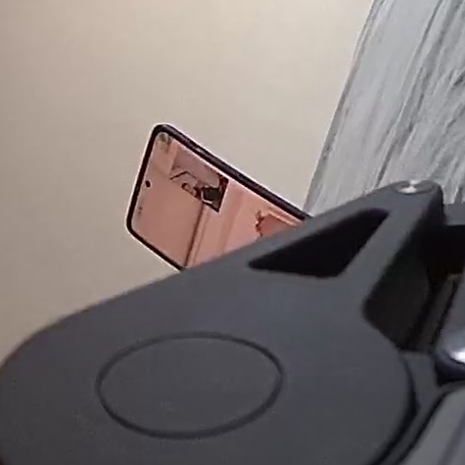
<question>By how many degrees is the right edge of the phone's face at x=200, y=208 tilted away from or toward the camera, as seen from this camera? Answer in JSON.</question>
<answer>{"direction": "toward", "degrees": 32}</answer>
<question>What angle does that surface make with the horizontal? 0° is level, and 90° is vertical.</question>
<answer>67 degrees</answer>
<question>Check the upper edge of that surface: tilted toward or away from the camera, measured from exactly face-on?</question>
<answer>toward</answer>
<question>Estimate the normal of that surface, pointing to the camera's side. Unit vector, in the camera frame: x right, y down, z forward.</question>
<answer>(-0.48, 0.18, -0.86)</answer>
